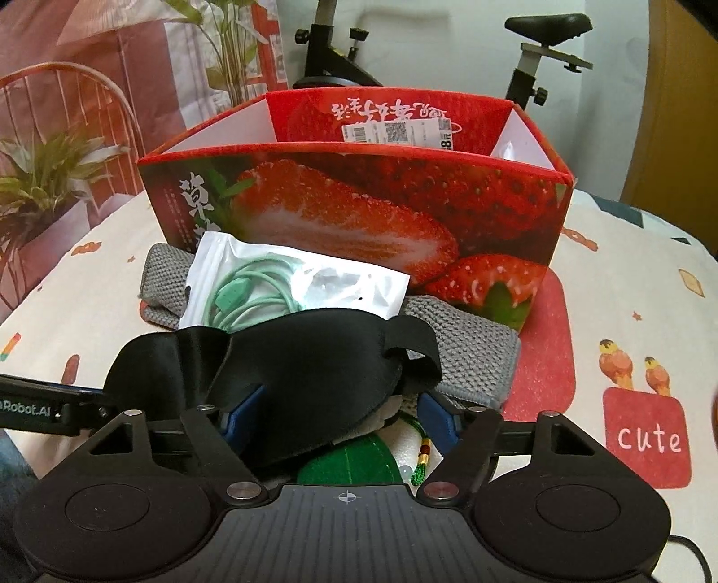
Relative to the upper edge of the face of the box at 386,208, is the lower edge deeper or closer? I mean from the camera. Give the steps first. Normal (right, down, forward): (-0.28, 0.65, -0.70)
Result: deeper
